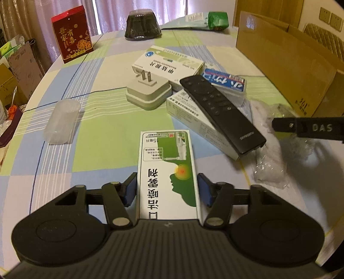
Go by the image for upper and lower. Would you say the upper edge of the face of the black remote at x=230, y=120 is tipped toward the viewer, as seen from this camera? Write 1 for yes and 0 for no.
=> 0
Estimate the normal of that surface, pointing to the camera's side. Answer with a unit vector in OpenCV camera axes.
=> [-0.09, -0.62, -0.78]
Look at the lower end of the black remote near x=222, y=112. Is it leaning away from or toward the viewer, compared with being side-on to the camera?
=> Toward the viewer.
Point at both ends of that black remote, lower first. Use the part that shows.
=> x=255, y=152 and x=185, y=74
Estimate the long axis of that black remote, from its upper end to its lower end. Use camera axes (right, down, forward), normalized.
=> [0.36, 0.71, -0.61]
